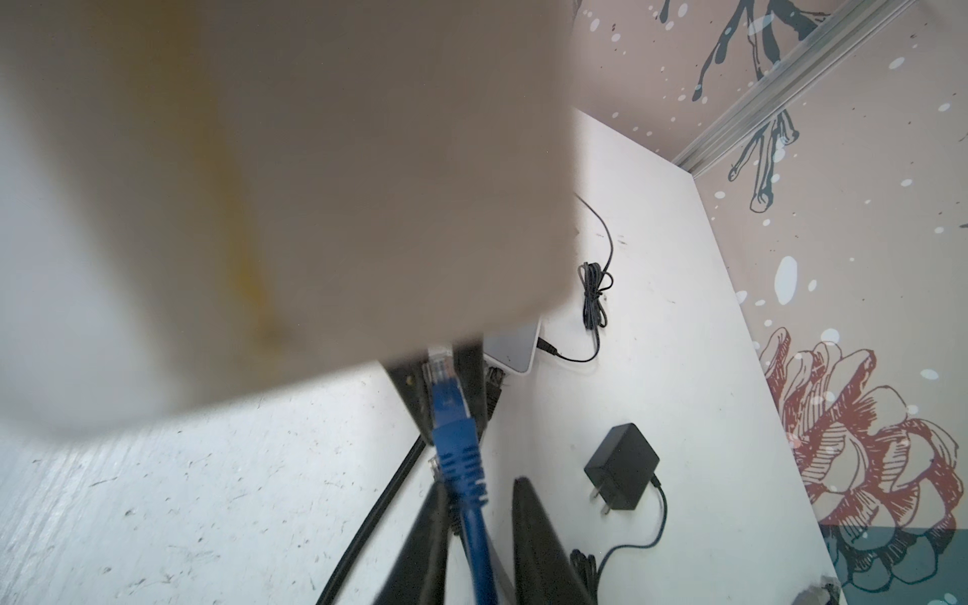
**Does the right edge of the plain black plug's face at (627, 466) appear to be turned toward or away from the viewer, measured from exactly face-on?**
away

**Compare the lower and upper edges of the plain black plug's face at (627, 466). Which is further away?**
upper

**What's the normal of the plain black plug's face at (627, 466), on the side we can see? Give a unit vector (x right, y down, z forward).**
(0.43, -0.45, -0.79)

